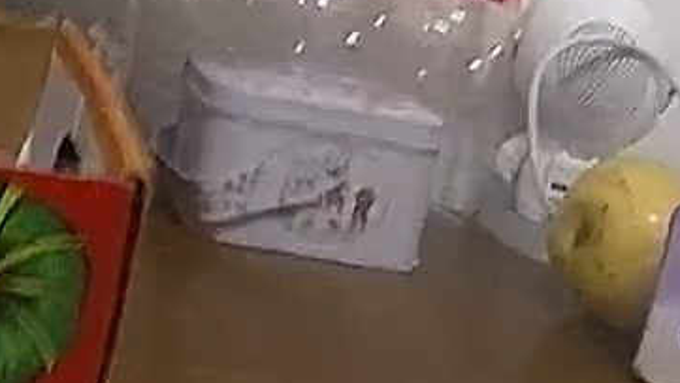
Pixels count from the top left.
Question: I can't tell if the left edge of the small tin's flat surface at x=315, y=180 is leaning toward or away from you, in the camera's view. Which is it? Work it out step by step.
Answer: Normal (right, down, forward): x=0.32, y=0.20, z=-0.93
Result: toward

